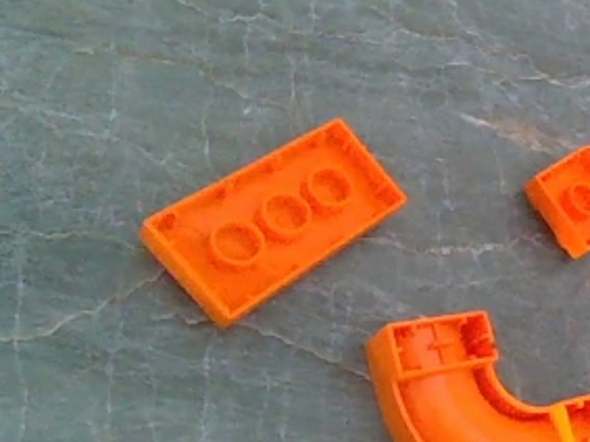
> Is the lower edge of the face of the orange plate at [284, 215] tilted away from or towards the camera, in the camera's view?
towards the camera
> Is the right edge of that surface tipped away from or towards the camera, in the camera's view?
away from the camera
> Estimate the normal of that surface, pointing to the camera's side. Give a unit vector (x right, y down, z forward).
(0.34, -0.35, -0.87)
